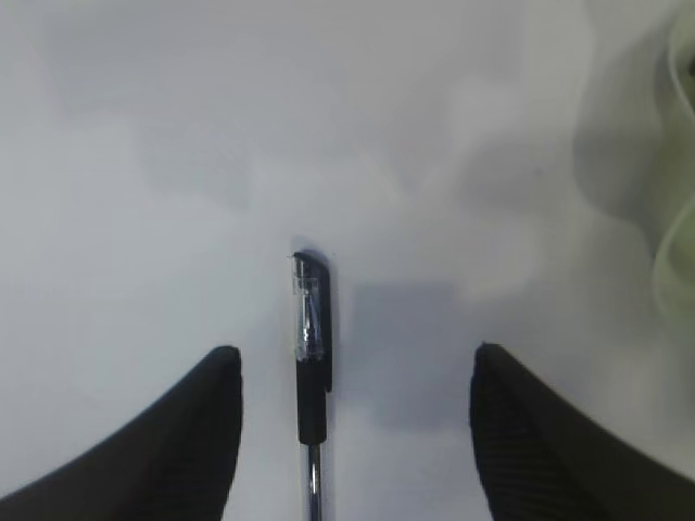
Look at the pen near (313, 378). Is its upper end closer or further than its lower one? Closer
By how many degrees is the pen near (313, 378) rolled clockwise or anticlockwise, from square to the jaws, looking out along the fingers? 0°
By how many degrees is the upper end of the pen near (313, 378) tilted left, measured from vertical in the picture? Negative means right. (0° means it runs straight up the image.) 0
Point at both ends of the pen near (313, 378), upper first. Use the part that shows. (312, 253) and (313, 520)
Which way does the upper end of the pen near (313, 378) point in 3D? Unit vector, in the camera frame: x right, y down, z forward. (0.01, -0.99, -0.16)
